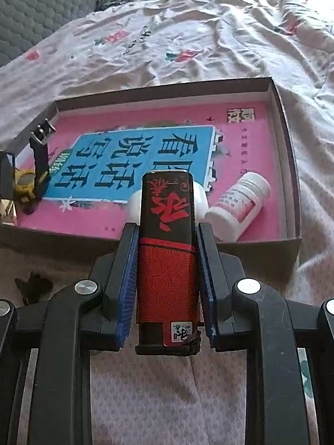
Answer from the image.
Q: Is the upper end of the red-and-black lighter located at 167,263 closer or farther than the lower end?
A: farther
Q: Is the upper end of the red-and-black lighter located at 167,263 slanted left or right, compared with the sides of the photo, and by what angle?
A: 0 deg
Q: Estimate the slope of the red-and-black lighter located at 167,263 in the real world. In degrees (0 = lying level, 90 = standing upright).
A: 18 deg
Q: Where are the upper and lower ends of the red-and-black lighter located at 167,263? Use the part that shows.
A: 167,170 and 167,356
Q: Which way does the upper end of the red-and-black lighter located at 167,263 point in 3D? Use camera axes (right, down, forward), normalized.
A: x=0.00, y=-0.95, z=0.33
